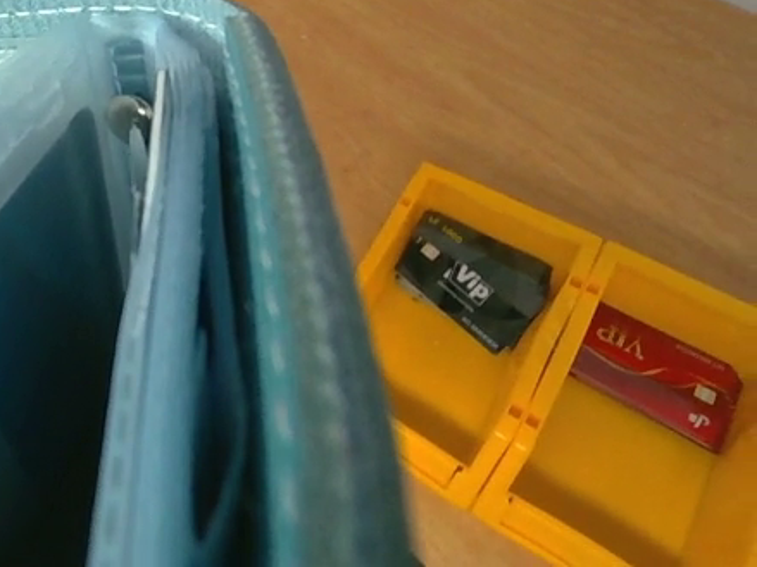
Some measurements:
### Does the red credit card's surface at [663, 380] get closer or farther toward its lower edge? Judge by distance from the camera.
closer

